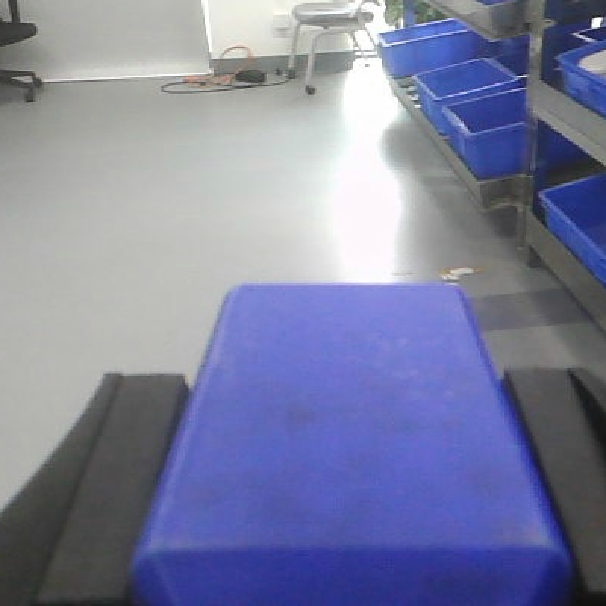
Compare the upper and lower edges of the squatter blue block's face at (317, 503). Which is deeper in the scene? upper
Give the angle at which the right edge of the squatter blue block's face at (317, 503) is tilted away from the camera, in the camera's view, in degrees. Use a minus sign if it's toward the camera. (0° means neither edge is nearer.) -2
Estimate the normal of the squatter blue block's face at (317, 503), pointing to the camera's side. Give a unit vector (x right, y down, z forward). [-0.03, -0.86, -0.51]
